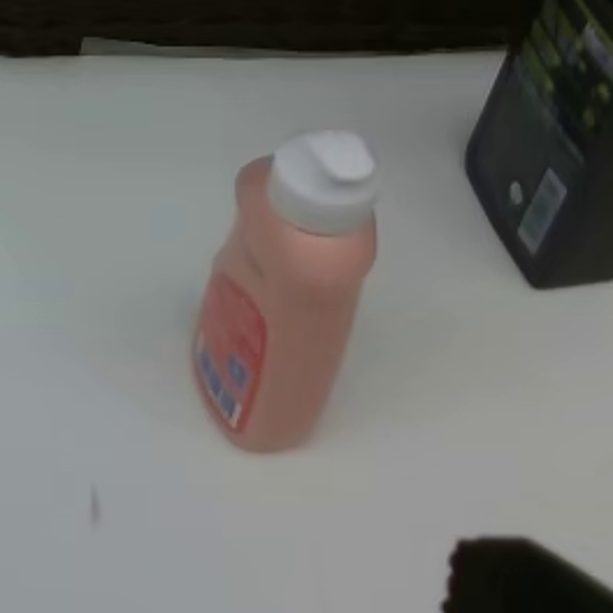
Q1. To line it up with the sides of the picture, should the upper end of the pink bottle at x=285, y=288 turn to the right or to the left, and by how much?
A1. Turn it left by 13 degrees

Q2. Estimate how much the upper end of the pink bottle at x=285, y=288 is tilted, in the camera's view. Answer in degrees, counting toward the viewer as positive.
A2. 43

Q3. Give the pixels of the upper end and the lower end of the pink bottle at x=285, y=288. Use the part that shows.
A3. x=321, y=127 and x=248, y=449

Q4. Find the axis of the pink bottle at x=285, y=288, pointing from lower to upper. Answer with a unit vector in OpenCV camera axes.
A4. x=0.17, y=-0.72, z=-0.68

